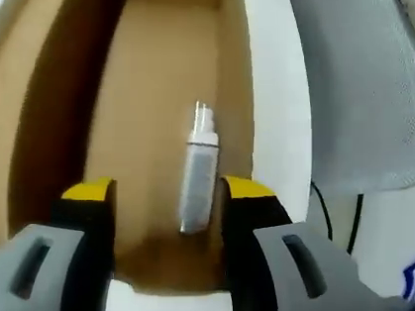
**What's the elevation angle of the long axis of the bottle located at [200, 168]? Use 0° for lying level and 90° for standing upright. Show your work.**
Ends: upper [207, 102]; lower [190, 234]
Axis, lower to upper (right, down, forward): x=0.10, y=-0.99, z=0.10
Up: x=0.23, y=-0.05, z=-0.97
Result: 2 deg

